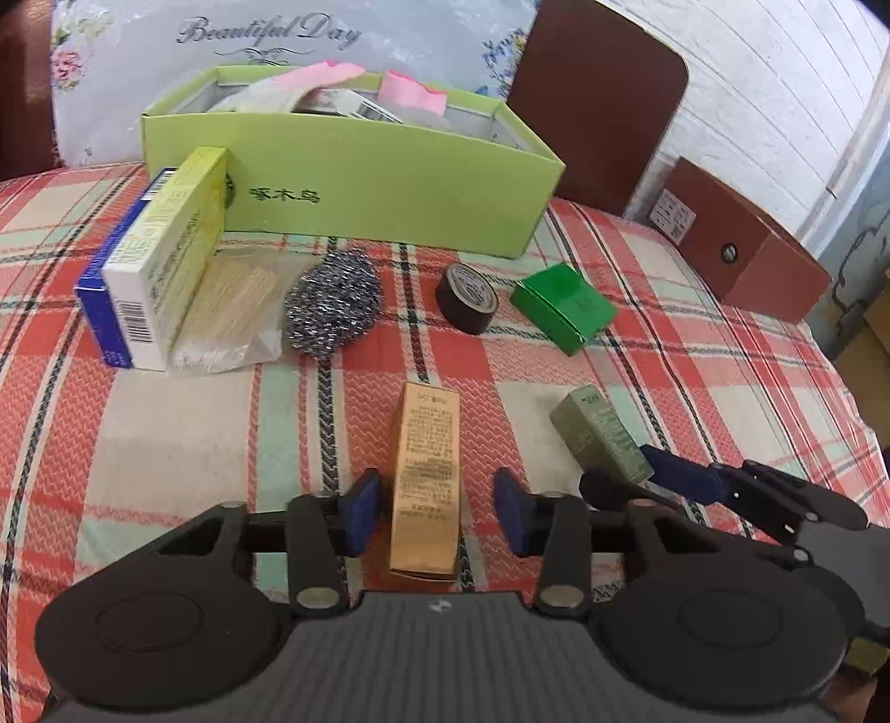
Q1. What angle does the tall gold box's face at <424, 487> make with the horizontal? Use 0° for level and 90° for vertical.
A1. 5 degrees.

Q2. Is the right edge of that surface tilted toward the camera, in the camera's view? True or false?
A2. False.

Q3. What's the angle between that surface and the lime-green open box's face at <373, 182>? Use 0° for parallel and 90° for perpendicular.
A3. 85 degrees.

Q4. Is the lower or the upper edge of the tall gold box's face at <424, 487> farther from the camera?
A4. Upper.

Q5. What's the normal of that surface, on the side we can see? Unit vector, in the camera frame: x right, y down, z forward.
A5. [0.20, -0.67, -0.71]

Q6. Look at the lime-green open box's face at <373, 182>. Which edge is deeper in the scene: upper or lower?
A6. Lower.

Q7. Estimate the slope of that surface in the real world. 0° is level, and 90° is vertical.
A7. 89 degrees.

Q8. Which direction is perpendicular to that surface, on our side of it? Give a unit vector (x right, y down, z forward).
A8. [0.15, 0.80, -0.59]

